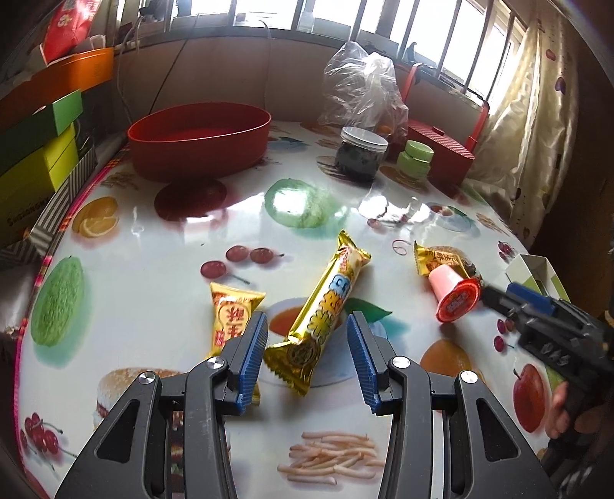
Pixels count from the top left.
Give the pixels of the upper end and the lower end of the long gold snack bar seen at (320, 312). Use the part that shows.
(358, 237) and (280, 384)
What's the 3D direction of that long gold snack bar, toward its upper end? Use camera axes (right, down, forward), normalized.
x=0.43, y=-0.58, z=0.70
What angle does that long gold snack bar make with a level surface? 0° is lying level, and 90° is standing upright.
1 degree
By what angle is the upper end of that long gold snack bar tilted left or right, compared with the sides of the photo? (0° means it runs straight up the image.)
28 degrees right
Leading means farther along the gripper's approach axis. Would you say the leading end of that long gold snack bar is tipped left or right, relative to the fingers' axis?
right
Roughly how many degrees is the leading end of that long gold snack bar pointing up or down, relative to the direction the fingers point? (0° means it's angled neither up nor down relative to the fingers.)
27 degrees up
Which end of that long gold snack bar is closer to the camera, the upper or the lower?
lower
